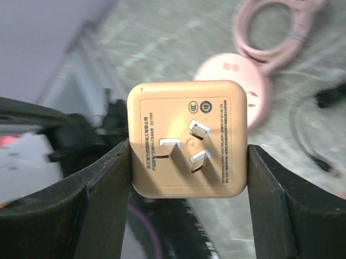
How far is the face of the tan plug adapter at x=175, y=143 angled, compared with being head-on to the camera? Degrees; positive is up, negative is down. -11
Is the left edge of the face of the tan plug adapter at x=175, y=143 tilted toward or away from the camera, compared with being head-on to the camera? Away from the camera
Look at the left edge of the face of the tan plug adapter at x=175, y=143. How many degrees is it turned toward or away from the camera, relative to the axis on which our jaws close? Away from the camera by 3 degrees
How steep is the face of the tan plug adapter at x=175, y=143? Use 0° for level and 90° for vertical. 33 degrees
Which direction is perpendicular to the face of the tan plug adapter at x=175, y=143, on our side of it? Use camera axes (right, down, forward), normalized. (-0.16, 0.15, -0.98)
